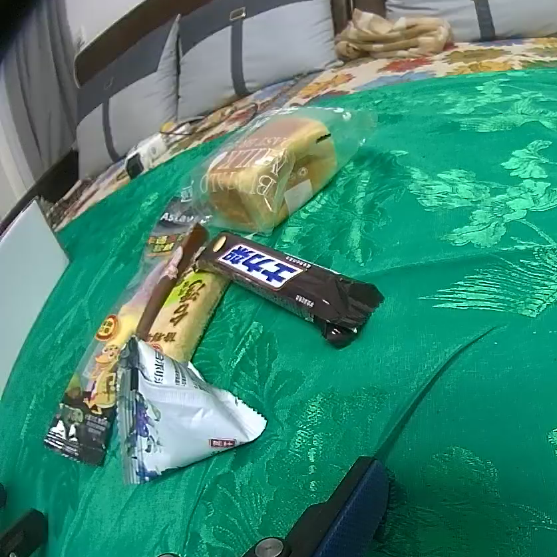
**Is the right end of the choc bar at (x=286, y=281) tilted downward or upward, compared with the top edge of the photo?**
Down

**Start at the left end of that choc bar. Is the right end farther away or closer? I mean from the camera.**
Closer

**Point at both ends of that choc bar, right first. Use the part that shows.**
(x=373, y=322) and (x=202, y=239)

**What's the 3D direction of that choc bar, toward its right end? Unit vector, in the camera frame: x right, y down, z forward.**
(0.71, 0.34, -0.61)

